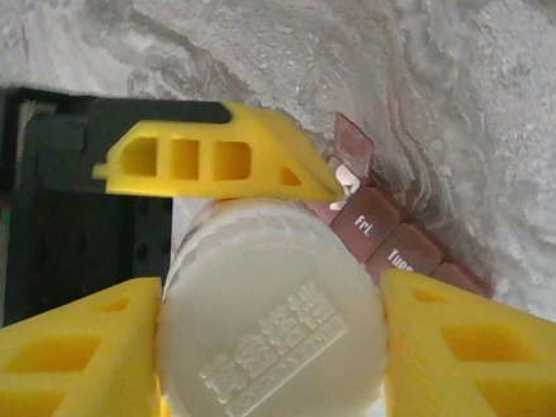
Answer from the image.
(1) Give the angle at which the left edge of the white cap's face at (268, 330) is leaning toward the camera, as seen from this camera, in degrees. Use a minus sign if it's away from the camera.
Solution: 1
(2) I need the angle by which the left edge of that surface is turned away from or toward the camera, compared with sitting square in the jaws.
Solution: 1° toward
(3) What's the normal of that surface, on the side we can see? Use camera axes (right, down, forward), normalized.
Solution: x=0.04, y=0.02, z=-1.00
